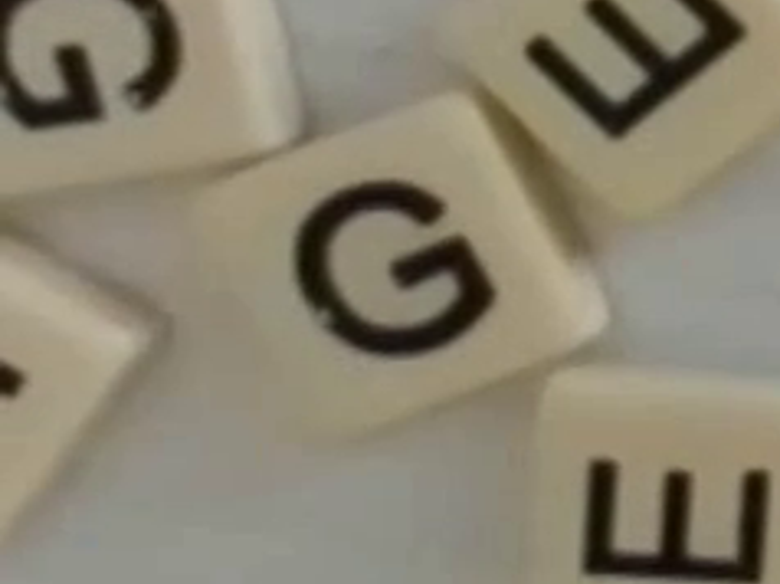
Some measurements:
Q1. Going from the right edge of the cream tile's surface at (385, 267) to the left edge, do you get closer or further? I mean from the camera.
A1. further

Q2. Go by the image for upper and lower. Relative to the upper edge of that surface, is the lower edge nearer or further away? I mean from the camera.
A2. further away

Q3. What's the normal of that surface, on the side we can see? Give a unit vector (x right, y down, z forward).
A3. (-0.44, 0.29, -0.85)

